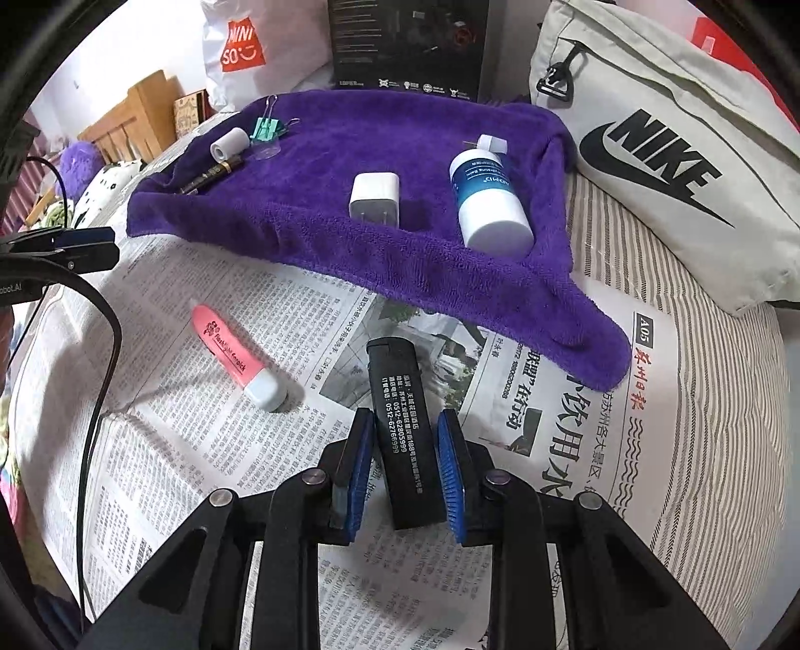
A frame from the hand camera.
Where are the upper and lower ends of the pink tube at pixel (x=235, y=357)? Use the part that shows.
(x=193, y=306) and (x=280, y=406)

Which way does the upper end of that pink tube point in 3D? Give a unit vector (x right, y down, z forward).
[-0.78, -0.54, 0.31]

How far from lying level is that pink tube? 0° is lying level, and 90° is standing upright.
2°.

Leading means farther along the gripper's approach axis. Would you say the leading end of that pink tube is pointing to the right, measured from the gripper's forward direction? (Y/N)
N

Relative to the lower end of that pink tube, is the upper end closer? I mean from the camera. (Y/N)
N

